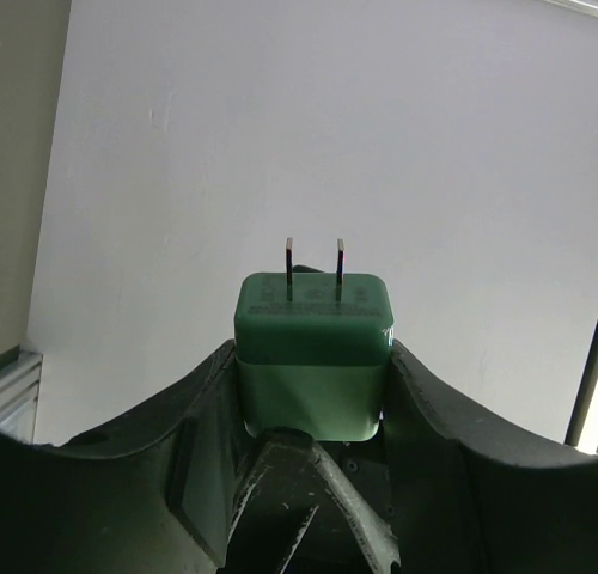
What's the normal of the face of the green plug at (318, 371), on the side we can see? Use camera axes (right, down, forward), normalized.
x=-0.02, y=0.52, z=-0.85
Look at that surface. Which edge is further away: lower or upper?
lower
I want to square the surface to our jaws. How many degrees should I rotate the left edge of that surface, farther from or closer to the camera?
turn it farther from the camera by 1°
